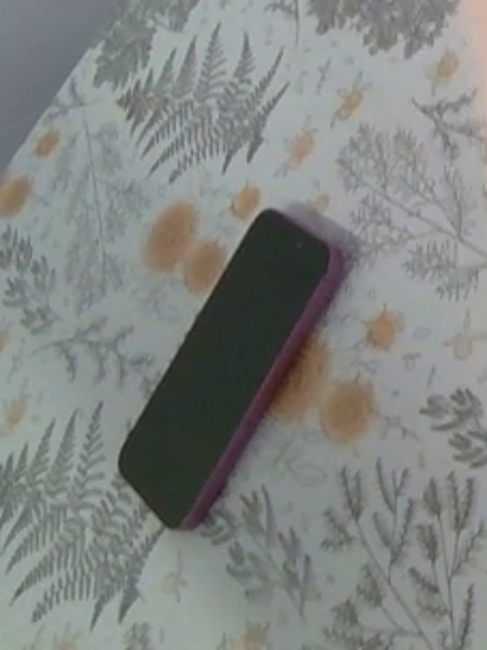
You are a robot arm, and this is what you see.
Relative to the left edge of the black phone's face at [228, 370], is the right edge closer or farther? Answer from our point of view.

Closer.

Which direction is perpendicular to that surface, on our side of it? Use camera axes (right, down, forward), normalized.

[-0.77, -0.27, -0.58]

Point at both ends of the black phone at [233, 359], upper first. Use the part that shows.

[312, 215] and [146, 519]

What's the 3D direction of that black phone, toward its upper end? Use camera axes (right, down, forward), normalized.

[0.43, -0.89, -0.15]

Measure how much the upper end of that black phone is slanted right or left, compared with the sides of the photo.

Right by 29 degrees.

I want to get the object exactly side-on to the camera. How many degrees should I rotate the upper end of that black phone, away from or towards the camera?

Turn it away from the camera by 11 degrees.

